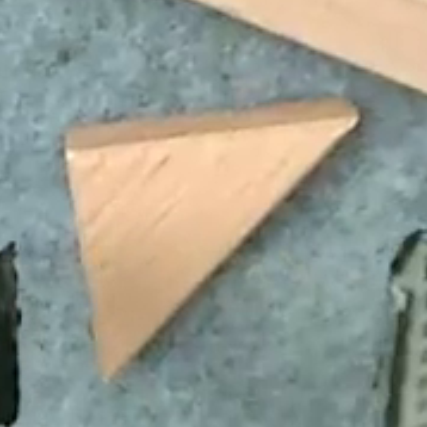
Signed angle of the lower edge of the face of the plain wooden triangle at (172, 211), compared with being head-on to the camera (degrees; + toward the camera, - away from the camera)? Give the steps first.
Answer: Normal (right, down, forward): x=0.07, y=0.51, z=-0.86
Result: -30
